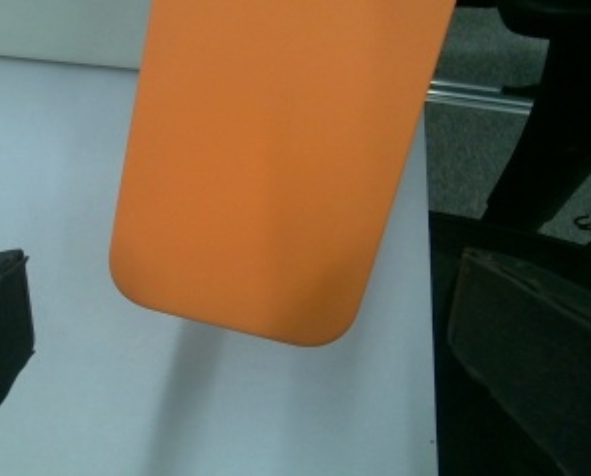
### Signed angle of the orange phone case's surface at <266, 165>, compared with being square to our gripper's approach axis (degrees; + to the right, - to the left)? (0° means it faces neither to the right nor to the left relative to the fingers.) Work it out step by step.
Normal (right, down, forward): (0.08, 0.20, -0.98)
Fingers: (-0.22, -0.30, 0.93)
Result: -8

